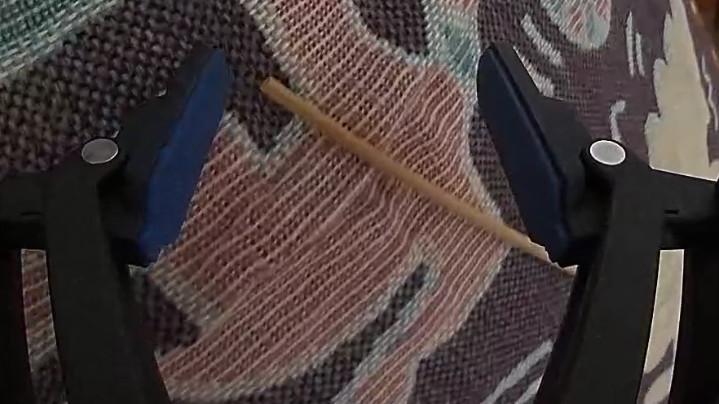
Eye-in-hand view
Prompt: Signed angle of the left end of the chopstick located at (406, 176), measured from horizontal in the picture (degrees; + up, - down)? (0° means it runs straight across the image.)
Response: 31

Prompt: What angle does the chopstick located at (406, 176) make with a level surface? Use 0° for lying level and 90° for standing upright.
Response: 0°.

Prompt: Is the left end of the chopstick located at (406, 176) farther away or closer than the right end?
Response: Closer.

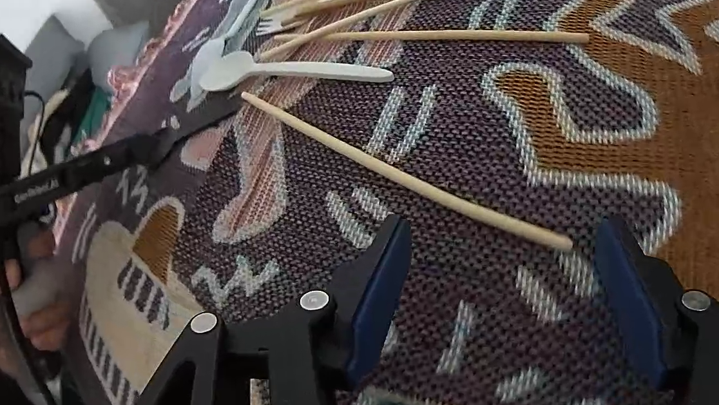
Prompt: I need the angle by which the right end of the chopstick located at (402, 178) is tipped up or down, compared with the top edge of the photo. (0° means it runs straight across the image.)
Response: 25° down.

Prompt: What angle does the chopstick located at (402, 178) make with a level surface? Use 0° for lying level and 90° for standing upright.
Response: 0°.

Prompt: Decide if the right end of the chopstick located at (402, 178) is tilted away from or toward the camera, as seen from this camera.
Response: Toward.

